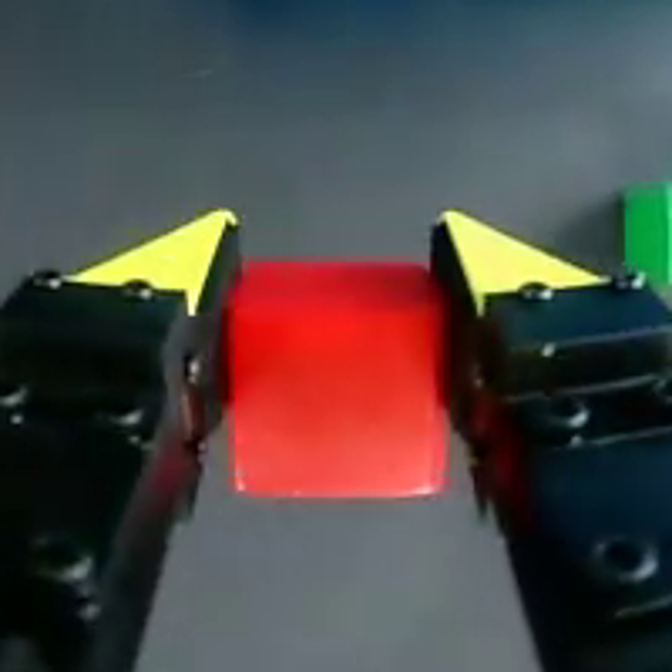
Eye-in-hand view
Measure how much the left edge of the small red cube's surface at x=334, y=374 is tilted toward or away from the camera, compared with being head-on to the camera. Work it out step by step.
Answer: Normal (right, down, forward): x=-0.06, y=0.15, z=-0.99
Result: 4 deg away
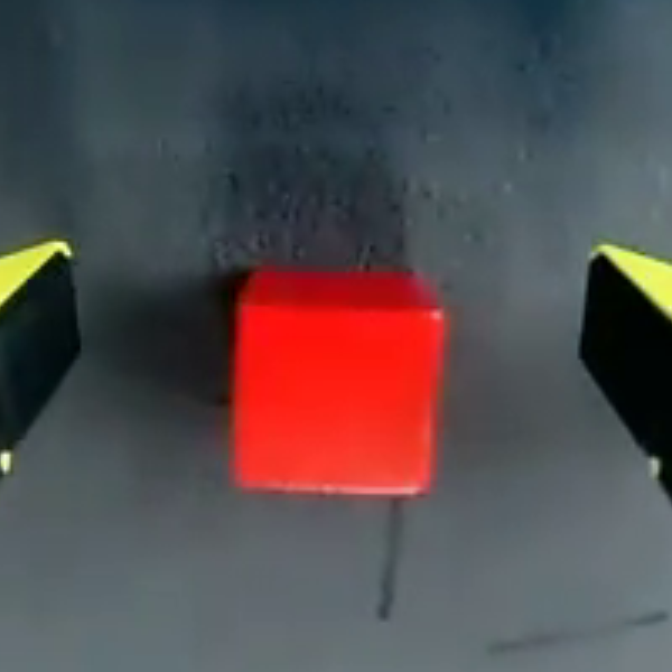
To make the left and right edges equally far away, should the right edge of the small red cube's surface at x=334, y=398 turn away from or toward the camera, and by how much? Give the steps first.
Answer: Normal (right, down, forward): x=0.05, y=0.28, z=-0.96
Result: turn it 3 deg toward the camera
